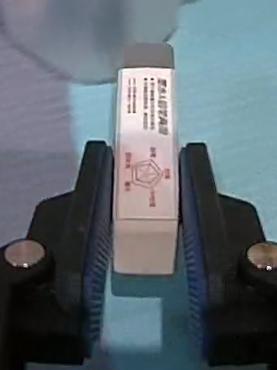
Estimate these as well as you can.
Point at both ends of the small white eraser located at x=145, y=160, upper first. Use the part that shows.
x=143, y=44 and x=147, y=274
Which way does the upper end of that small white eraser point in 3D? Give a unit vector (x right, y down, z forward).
x=-0.01, y=-0.93, z=0.37
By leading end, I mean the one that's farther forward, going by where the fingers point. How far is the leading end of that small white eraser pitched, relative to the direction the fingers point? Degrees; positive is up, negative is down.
35
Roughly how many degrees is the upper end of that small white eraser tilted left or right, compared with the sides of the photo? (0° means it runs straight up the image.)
Left by 1 deg.
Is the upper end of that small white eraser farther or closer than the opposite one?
Farther.
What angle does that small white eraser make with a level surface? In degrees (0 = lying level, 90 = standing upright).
4 deg.
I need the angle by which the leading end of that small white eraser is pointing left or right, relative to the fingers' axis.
Left by 1 deg.
